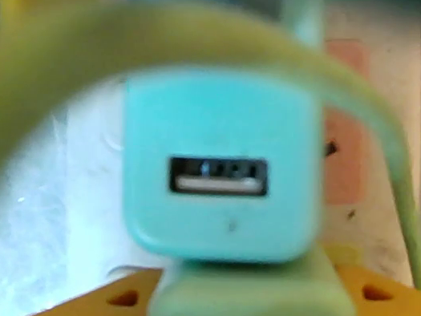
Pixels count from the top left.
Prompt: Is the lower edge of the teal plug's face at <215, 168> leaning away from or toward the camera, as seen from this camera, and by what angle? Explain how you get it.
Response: Normal (right, down, forward): (-0.12, -0.02, -0.99)
Result: 0 deg.

